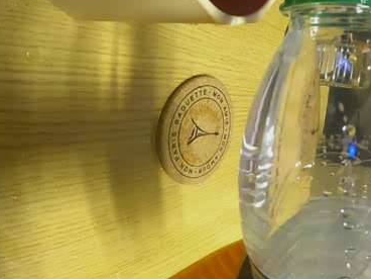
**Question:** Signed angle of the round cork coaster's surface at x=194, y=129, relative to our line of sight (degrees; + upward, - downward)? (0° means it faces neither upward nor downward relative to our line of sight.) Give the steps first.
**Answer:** Normal (right, down, forward): x=0.70, y=0.06, z=-0.71
Result: -3

